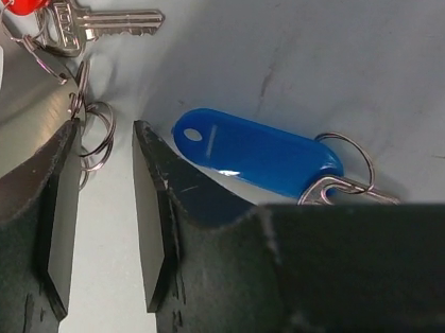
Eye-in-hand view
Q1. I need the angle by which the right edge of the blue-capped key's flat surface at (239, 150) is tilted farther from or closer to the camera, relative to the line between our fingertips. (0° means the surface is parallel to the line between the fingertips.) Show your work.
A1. Normal (right, down, forward): (-0.31, 0.58, -0.75)
Line between the fingertips: (0.97, -0.03, 0.25)
Result: Closer by 30 deg

